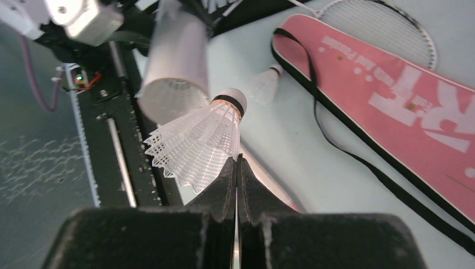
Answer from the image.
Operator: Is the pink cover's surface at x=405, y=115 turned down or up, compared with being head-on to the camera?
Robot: Up
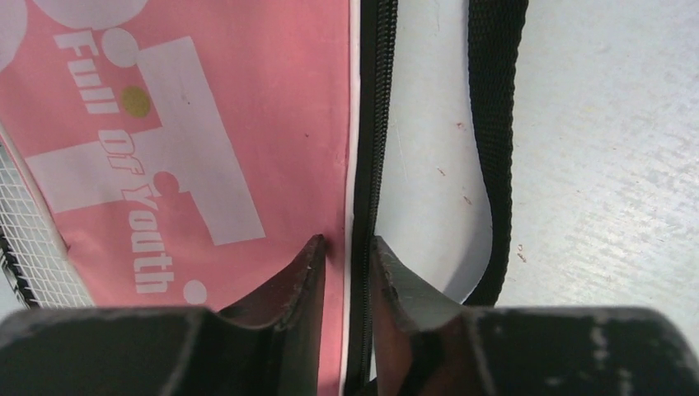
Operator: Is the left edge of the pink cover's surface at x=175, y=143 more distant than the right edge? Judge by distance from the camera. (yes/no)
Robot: Yes
